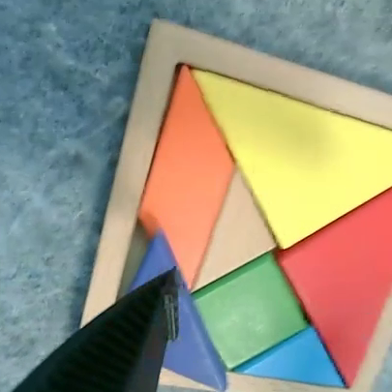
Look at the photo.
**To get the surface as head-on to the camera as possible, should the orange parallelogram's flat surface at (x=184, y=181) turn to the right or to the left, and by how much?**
turn it to the left by 8 degrees

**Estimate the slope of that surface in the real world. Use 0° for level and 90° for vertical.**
1 degree

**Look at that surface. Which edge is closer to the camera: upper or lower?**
the upper edge

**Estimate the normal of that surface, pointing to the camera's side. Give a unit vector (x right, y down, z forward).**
x=0.16, y=0.21, z=-0.97

